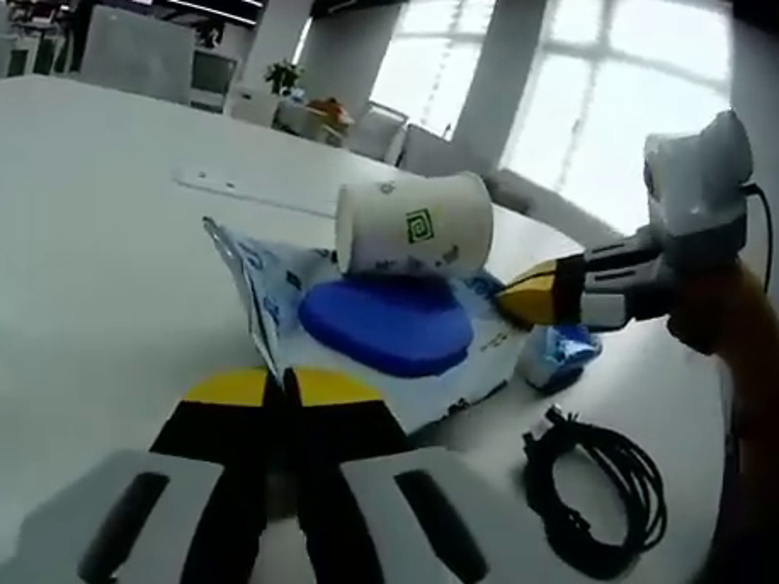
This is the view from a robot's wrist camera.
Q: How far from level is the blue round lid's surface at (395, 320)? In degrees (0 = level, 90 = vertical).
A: 7 degrees.
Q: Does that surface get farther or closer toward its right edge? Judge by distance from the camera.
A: Farther.
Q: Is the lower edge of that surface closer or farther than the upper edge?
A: Closer.
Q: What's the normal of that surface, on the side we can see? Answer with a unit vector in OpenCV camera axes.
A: (0.34, -0.79, -0.51)
